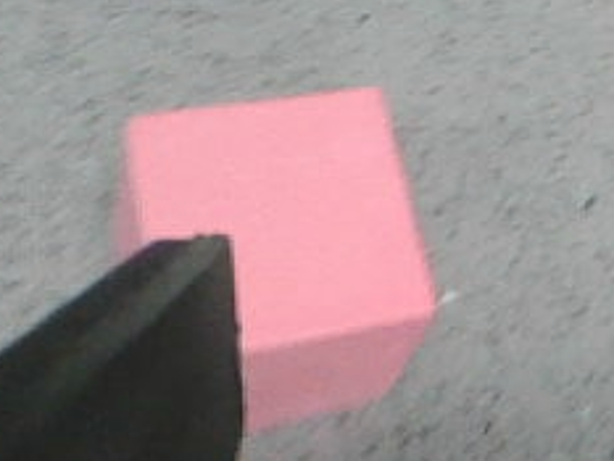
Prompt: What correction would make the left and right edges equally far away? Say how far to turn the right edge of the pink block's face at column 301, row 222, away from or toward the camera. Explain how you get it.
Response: Normal (right, down, forward): (0.12, -0.43, -0.89)
Result: Turn it 8 degrees toward the camera.

